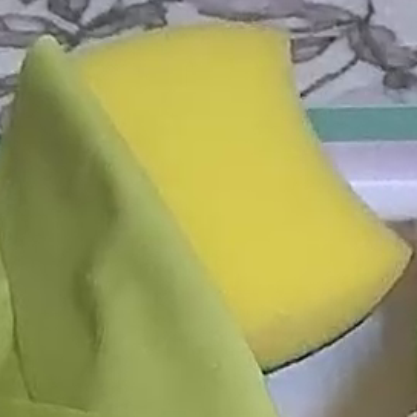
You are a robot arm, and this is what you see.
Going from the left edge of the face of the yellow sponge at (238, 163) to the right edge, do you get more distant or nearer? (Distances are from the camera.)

More distant

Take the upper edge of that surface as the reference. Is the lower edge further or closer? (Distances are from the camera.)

Closer

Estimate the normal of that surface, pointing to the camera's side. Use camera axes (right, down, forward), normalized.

[0.30, -0.57, -0.76]

